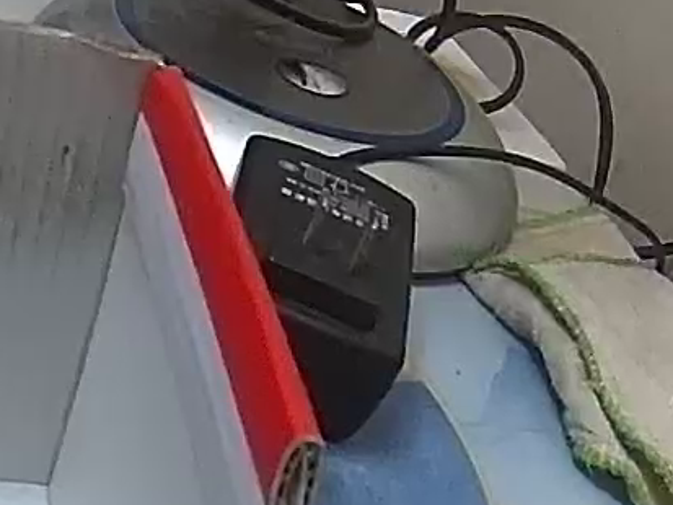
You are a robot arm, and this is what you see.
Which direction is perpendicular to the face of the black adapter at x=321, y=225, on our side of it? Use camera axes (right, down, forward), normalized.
x=0.36, y=-0.79, z=-0.49
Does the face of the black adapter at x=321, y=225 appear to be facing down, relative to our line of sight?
no
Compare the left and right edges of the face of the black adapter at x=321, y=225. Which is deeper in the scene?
right
